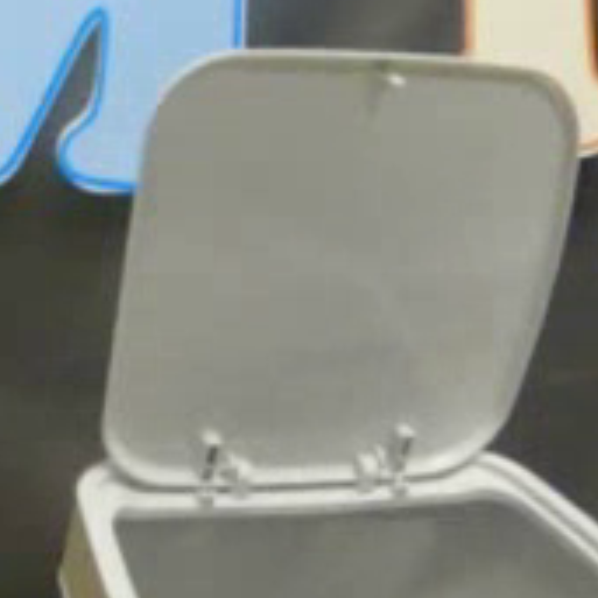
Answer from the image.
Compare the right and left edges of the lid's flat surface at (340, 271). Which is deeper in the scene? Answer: Right
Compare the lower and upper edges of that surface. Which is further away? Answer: Lower
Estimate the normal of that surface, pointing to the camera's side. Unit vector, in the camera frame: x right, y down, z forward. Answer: (0.40, 0.34, -0.85)
